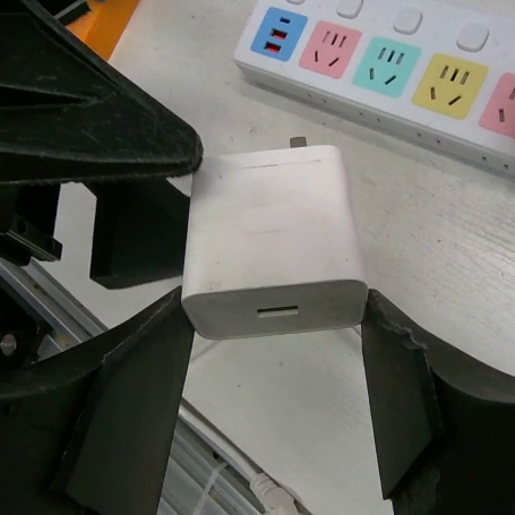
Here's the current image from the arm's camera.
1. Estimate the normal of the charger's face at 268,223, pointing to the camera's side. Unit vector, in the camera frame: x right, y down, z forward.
(-0.14, -0.55, -0.82)
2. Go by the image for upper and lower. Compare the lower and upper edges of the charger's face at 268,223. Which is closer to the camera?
lower
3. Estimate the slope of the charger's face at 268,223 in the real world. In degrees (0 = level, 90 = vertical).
32°
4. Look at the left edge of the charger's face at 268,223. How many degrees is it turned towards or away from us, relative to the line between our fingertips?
away by 4°
